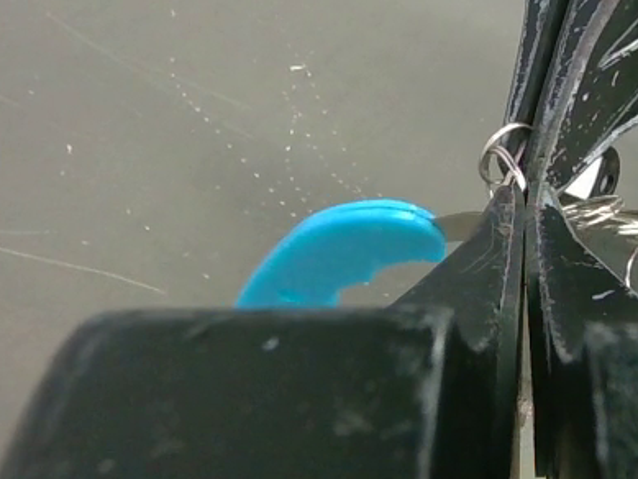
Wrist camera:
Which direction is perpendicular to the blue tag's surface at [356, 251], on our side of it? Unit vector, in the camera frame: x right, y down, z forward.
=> x=-0.32, y=0.66, z=-0.68
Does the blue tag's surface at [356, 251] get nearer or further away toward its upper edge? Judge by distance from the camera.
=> Nearer.
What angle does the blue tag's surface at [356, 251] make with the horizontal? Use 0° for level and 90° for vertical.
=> 78°.
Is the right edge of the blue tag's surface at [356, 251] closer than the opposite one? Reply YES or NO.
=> YES
